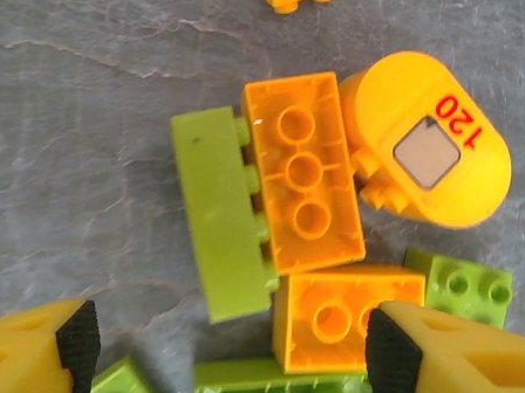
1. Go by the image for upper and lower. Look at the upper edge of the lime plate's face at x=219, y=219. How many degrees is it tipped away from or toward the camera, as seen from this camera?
toward by 6°
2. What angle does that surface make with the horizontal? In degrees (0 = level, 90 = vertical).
1°
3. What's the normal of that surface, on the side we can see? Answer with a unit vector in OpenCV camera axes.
x=0.19, y=0.05, z=-0.98
